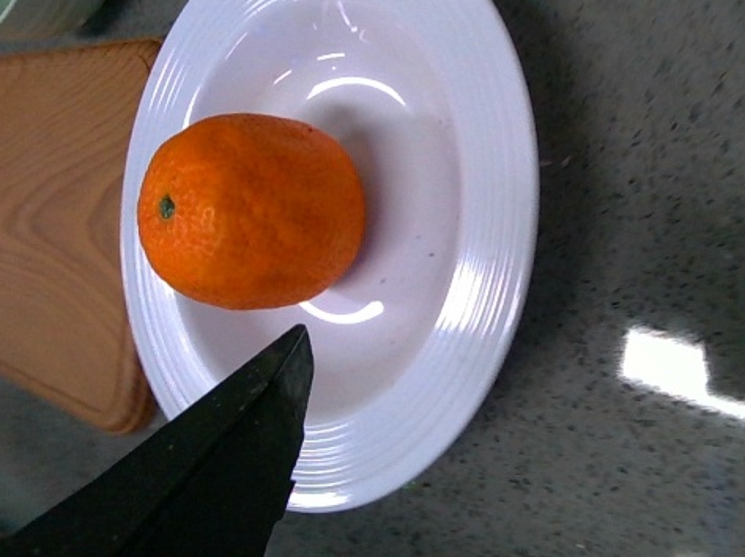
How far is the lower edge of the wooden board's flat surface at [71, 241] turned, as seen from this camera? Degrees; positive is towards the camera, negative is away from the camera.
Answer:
-1
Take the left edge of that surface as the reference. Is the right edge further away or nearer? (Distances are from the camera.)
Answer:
Nearer
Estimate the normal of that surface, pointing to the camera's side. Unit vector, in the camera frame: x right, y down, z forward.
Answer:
(-0.72, 0.06, -0.70)
